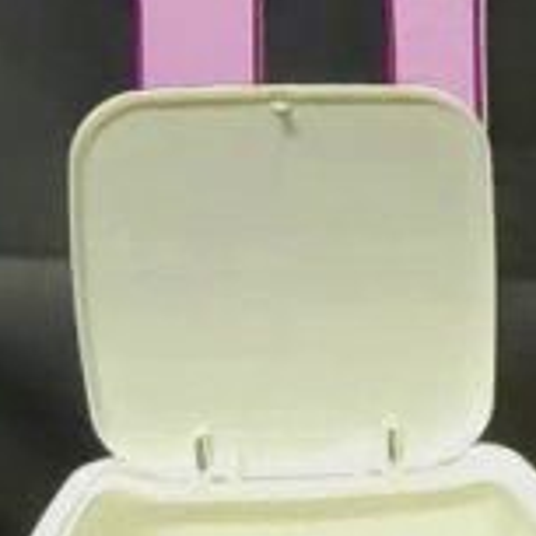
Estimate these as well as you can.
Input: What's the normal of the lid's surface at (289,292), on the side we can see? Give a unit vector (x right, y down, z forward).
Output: (0.03, 0.21, -0.98)
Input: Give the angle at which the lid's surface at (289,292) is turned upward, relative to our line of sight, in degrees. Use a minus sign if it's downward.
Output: -14
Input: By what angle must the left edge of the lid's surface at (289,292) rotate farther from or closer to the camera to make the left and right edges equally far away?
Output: Turn it farther from the camera by 3 degrees
